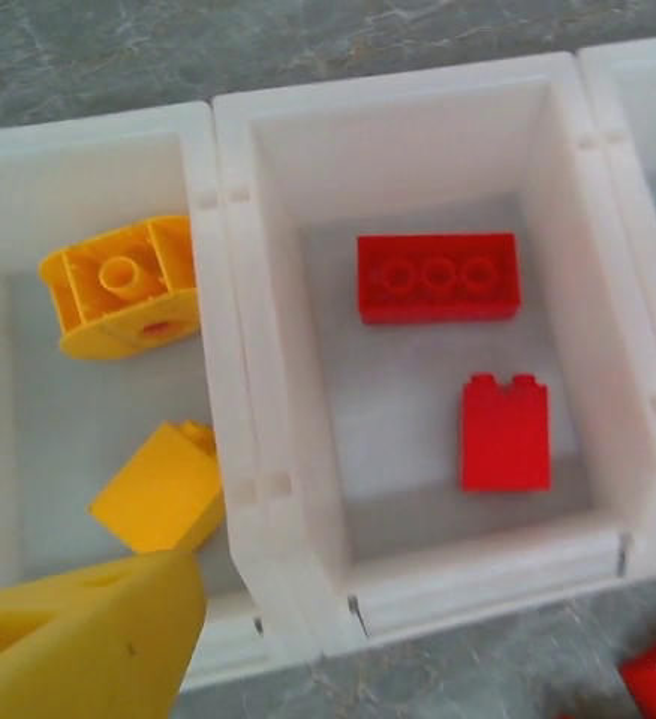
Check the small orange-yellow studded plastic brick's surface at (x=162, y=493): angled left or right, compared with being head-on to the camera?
left
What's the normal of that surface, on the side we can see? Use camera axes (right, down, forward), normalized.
(-0.17, -0.22, -0.96)
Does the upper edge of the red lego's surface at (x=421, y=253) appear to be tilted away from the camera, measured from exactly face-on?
yes
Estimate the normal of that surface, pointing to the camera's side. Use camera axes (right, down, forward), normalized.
(-0.12, -0.11, -0.99)
